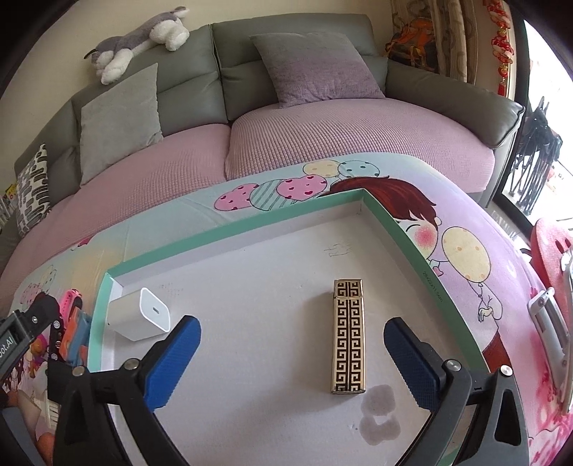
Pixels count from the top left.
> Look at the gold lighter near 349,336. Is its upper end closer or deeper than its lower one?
deeper
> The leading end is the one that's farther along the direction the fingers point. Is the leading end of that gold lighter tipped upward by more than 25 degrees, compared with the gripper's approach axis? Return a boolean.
true
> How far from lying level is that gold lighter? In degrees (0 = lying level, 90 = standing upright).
0 degrees
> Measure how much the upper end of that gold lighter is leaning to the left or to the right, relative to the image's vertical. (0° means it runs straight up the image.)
0 degrees
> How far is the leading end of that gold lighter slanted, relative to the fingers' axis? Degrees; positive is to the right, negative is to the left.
7
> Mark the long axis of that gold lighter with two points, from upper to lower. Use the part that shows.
347,279 and 348,394
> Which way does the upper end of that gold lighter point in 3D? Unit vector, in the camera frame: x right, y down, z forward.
(0.11, -0.72, 0.69)
